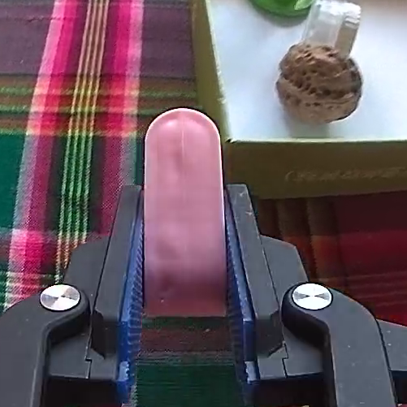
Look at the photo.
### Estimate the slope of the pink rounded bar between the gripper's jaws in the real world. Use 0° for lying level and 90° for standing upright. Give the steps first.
Ends: upper (x=185, y=109); lower (x=184, y=316)
Axis, lower to upper (right, down, forward): (-0.01, -0.98, 0.22)
Up: (0.12, -0.42, -0.90)
Result: 12 degrees

